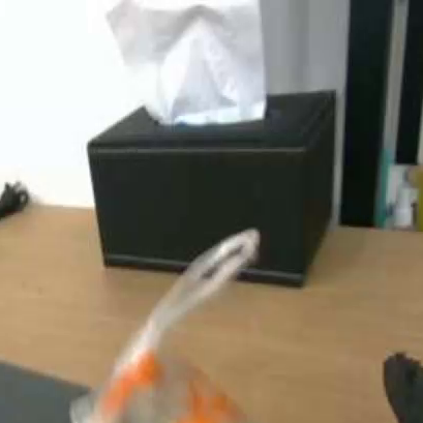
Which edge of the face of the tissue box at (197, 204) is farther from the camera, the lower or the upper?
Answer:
The lower edge
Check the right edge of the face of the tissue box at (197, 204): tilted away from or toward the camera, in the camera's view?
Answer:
Toward the camera
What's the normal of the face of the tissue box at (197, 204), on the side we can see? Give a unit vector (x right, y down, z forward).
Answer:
[-0.36, 0.36, -0.86]
